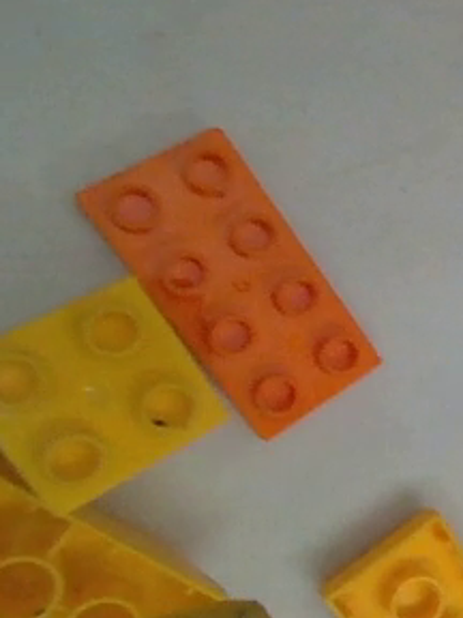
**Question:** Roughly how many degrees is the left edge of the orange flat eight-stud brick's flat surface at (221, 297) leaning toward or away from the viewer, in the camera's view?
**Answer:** 7 degrees toward.

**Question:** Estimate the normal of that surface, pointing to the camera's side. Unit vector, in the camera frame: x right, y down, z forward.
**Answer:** [0.12, -0.07, -0.99]

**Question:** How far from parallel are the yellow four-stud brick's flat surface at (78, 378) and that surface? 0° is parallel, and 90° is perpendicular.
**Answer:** 3 degrees.

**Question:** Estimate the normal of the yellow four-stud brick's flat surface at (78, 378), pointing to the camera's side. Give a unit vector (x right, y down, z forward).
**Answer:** [0.09, -0.04, -1.00]

